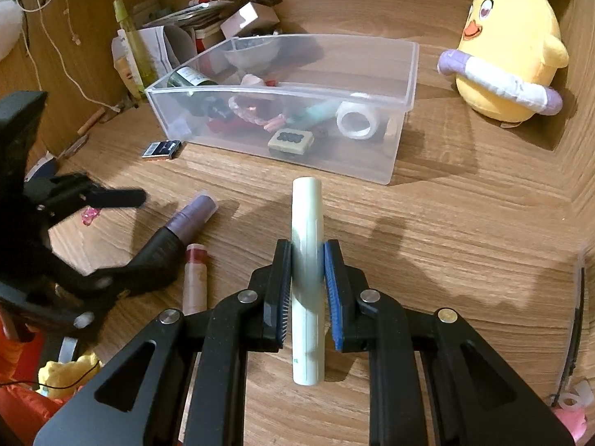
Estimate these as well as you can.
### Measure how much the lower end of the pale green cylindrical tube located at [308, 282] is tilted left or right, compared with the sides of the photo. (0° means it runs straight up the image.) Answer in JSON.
{"direction": "left", "degrees": 1}

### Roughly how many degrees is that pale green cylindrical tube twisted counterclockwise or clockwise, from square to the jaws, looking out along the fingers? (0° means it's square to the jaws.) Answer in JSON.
{"direction": "clockwise", "degrees": 1}

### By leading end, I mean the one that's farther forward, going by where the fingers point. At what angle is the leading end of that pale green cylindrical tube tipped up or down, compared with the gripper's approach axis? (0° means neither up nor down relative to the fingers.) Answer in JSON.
{"direction": "up", "degrees": 54}

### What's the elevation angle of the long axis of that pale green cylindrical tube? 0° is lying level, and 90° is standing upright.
22 deg

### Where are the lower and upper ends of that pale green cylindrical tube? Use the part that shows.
[306, 386] and [309, 177]

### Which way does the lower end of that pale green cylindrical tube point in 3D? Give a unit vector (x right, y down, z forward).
(-0.02, 0.98, -0.22)

